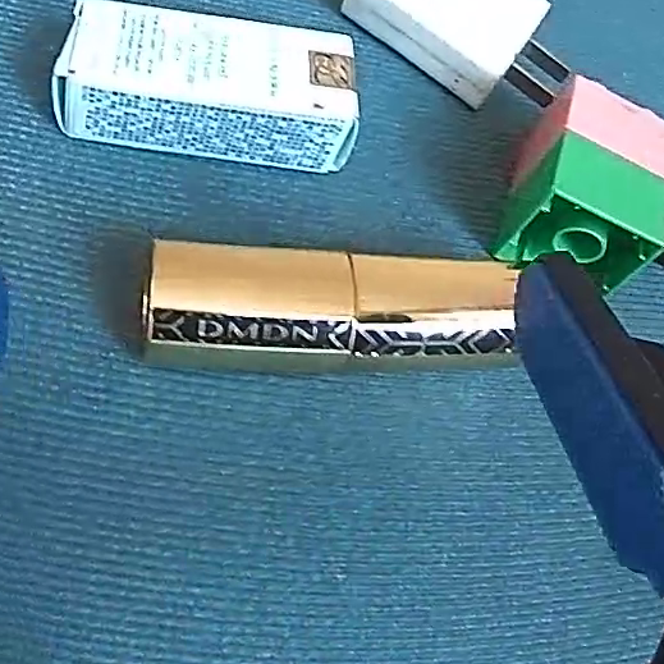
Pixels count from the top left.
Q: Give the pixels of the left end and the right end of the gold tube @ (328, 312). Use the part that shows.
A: (142, 304) and (515, 311)
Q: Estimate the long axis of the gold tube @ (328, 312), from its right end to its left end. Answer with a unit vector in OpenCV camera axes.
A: x=-0.96, y=-0.02, z=-0.26
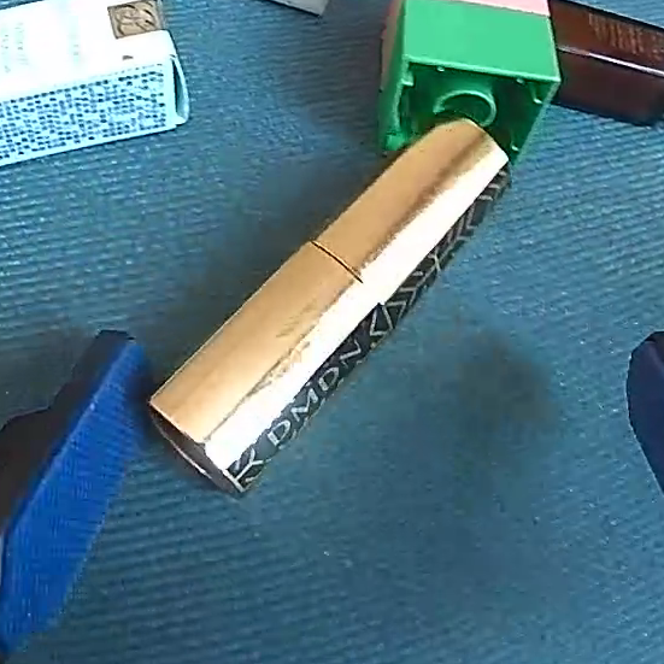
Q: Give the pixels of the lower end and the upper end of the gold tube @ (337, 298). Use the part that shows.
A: (185, 458) and (487, 134)
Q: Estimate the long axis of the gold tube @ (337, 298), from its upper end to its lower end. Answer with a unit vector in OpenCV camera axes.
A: x=-0.64, y=0.71, z=-0.29
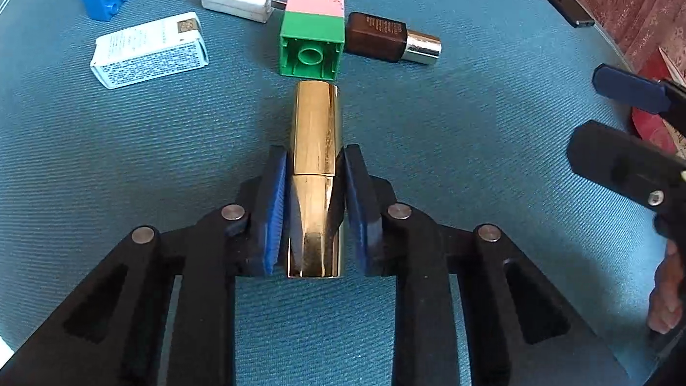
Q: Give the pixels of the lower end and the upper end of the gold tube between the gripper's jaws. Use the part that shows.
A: (312, 278) and (318, 81)
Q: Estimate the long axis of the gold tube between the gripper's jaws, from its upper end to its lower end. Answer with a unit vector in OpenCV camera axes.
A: x=0.00, y=0.99, z=-0.12
